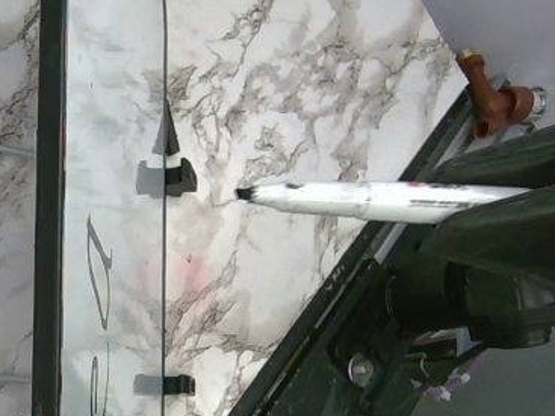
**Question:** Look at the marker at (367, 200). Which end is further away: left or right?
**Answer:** right

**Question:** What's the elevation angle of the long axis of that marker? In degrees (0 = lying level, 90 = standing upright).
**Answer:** 30 deg

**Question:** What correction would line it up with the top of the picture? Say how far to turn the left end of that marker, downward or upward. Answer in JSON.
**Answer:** {"turn": "down", "degrees": 1}

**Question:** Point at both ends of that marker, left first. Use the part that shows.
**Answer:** (236, 198) and (525, 202)

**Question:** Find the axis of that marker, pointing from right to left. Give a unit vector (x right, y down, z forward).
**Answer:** [-0.97, -0.05, -0.22]

